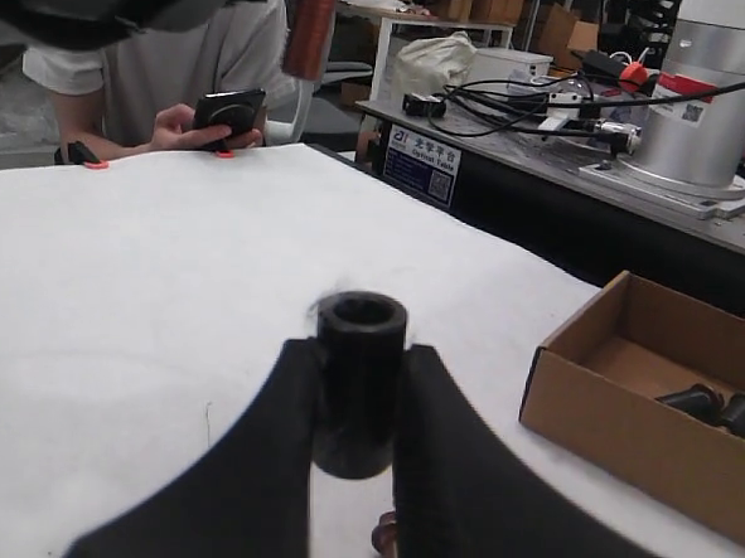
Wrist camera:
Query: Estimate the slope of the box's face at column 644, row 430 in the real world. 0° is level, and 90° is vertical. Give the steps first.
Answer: Normal (right, down, forward): (-0.58, 0.28, -0.76)
Up: (0.14, -0.87, -0.47)
Result: 88°.
